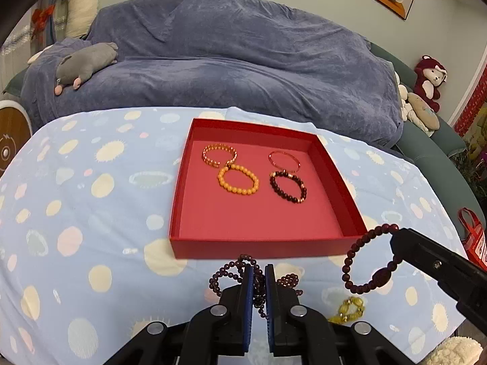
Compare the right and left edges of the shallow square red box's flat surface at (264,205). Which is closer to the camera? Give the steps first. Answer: Normal (right, down, forward): [0.17, -0.70, -0.70]
Result: left
